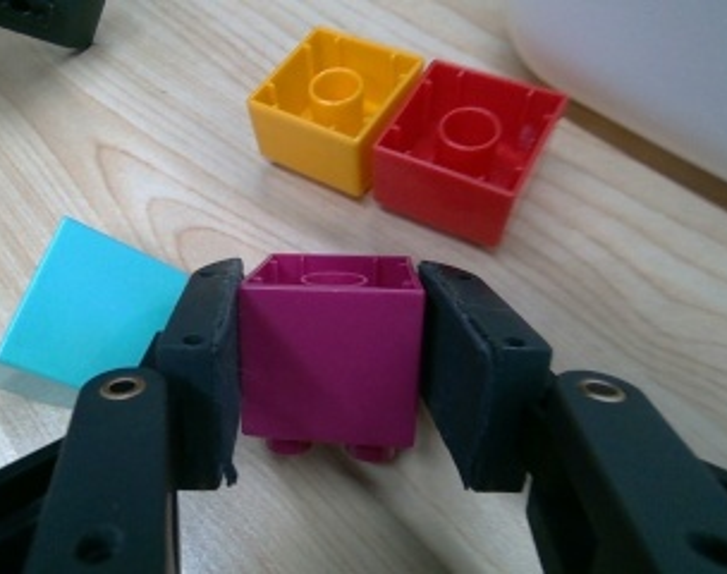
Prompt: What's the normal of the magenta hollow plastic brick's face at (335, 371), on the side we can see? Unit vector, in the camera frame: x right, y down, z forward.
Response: x=0.05, y=0.23, z=-0.97

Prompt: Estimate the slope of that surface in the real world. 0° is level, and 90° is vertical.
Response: 42°

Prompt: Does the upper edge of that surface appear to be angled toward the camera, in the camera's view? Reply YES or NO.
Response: YES

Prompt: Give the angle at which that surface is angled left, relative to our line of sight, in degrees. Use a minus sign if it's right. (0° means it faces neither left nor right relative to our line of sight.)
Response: 0

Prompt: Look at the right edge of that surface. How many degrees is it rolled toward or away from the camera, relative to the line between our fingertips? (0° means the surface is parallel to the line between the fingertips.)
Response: toward the camera by 6°

